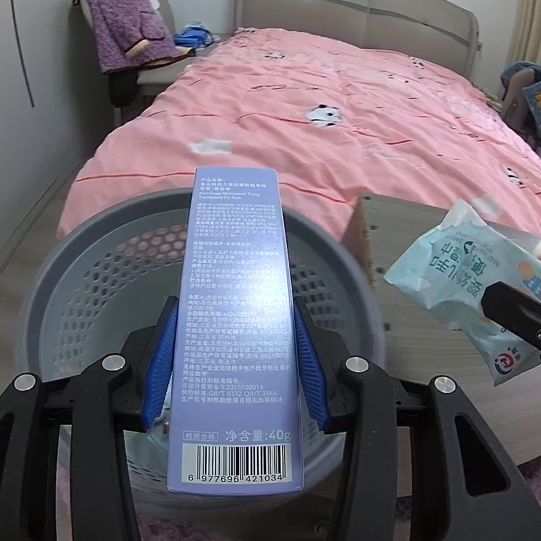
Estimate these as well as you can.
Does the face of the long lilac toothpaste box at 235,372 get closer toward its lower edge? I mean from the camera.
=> Yes
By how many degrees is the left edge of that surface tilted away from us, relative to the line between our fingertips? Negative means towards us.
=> -2
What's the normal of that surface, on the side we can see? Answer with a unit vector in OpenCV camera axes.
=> x=0.14, y=-0.58, z=-0.80
